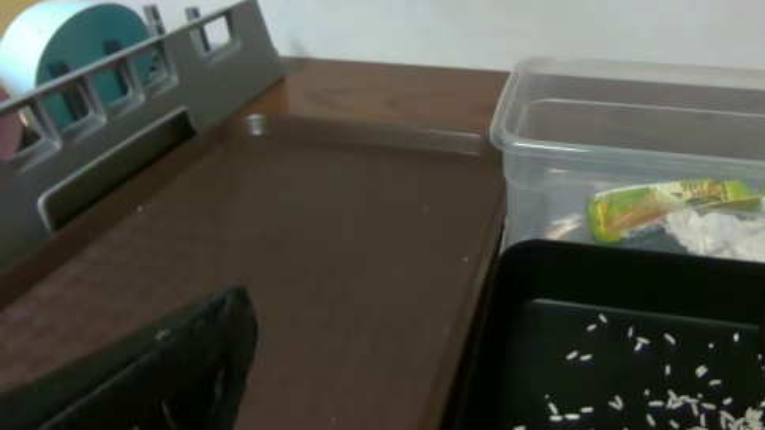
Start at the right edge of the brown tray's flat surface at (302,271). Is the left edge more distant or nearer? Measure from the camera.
more distant
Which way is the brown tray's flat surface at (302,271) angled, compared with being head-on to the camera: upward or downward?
upward
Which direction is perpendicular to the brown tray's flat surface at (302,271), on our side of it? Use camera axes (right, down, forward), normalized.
(-0.13, -0.79, -0.60)
